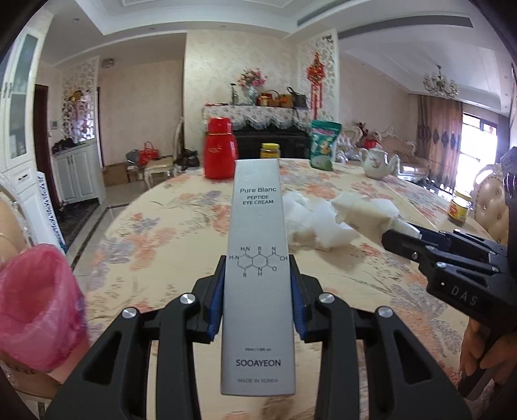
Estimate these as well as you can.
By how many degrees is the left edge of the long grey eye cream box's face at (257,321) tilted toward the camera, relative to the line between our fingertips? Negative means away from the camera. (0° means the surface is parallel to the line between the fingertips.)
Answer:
-3
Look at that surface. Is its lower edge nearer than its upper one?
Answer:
yes
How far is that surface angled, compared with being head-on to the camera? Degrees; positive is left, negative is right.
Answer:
2
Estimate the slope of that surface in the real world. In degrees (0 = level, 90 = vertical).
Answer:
25 degrees
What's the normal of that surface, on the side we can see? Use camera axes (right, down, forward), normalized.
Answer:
[-0.03, -0.64, -0.76]
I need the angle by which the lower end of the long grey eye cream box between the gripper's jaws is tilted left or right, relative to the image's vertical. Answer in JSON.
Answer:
{"direction": "right", "degrees": 1}
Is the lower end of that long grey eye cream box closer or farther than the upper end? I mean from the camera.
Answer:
closer
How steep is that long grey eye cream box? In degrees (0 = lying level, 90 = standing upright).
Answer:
26 degrees
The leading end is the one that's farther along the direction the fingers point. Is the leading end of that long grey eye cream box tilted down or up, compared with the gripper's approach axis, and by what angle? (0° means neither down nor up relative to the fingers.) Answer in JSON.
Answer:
{"direction": "up", "degrees": 36}
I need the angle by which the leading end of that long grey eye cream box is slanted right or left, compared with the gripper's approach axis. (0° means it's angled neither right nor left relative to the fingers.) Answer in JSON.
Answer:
{"direction": "left", "degrees": 1}
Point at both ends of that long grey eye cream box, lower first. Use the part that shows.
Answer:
(259,396) and (256,159)
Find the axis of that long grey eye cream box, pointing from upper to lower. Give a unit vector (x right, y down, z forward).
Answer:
[0.02, 0.78, -0.63]
